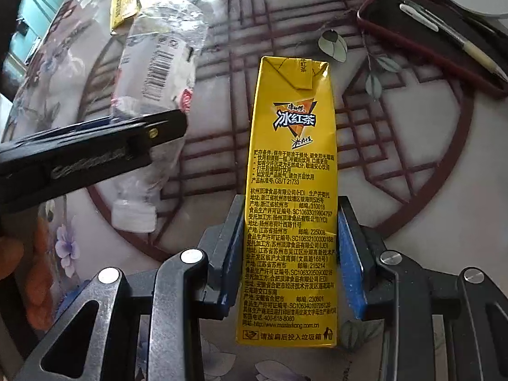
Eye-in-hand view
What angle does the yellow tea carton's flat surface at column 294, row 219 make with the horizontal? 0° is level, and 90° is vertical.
12°
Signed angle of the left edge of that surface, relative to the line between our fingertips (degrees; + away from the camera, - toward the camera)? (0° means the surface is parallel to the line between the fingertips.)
-3
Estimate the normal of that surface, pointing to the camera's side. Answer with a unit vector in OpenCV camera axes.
[-0.05, -0.22, -0.97]
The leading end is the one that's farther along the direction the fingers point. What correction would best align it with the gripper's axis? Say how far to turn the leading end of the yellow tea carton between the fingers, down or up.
Turn it 50° down
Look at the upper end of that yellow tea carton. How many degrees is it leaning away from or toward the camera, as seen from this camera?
13° away from the camera
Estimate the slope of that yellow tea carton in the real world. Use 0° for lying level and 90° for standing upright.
3°
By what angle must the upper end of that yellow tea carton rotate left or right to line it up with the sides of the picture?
Turn it 1° left
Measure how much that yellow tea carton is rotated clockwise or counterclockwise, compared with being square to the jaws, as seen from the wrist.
1° clockwise
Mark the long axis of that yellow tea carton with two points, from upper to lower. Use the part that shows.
column 293, row 56 and column 288, row 348
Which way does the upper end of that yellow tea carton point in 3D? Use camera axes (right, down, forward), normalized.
[0.06, -0.98, 0.21]
